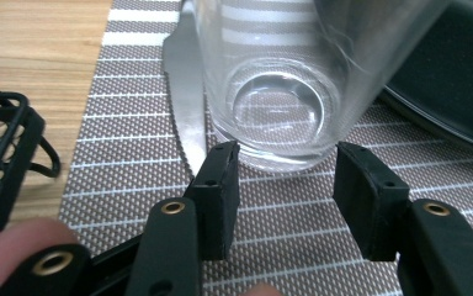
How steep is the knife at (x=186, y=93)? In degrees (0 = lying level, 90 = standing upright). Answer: 0 degrees.
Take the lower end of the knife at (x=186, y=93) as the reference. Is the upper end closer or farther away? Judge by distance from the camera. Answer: Farther away.
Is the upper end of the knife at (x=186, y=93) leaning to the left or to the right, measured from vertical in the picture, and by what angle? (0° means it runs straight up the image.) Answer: 7 degrees left.
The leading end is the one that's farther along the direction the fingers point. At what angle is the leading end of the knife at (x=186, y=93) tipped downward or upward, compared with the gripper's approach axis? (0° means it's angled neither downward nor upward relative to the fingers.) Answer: 43 degrees up.
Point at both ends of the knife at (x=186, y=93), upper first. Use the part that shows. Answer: (x=175, y=0) and (x=196, y=175)
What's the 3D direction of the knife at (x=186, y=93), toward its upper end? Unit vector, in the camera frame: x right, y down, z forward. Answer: (-0.18, -0.85, 0.50)
